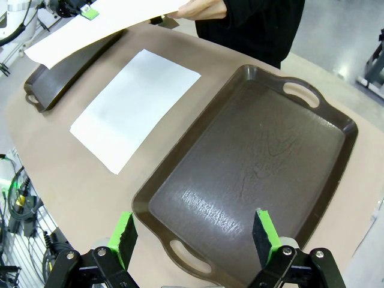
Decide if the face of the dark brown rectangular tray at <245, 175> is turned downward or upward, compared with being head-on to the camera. upward
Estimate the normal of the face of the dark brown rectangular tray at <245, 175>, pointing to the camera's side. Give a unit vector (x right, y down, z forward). x=-0.19, y=-0.41, z=-0.89
